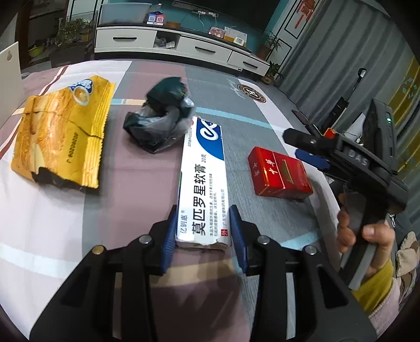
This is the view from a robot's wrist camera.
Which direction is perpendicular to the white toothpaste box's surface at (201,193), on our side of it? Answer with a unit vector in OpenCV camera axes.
(0.32, -0.57, -0.76)
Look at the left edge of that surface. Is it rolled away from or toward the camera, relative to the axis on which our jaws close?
toward
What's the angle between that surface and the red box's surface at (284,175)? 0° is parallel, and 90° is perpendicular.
2 deg
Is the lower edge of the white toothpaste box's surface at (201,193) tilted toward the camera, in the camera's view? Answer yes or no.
yes
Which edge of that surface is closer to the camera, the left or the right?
left
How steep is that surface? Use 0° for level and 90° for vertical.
2 deg
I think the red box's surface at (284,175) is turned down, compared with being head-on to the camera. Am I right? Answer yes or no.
no
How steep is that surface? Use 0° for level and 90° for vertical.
1 deg
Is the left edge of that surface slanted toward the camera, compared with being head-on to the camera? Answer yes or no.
yes
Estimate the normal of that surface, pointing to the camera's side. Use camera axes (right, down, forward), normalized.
(0.35, -0.55, -0.76)
